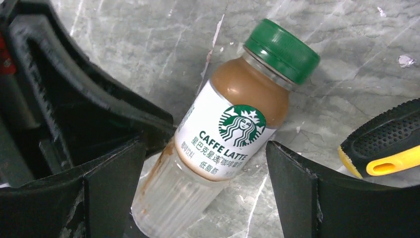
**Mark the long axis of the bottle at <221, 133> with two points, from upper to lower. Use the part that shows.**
<295, 37> and <144, 233>

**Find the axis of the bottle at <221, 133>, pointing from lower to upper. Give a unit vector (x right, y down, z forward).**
[0.56, -0.77, -0.32]

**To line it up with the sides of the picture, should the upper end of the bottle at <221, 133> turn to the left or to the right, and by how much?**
Turn it left by 38 degrees

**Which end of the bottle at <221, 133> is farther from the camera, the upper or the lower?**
Lower

